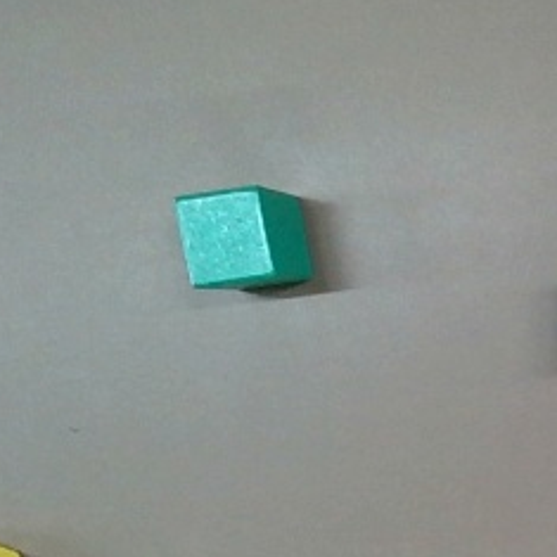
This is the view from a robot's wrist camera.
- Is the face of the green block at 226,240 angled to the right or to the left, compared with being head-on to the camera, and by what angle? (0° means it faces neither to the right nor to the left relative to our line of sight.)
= left by 28 degrees
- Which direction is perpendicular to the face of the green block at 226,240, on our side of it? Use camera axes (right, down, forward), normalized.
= [-0.42, -0.06, -0.90]
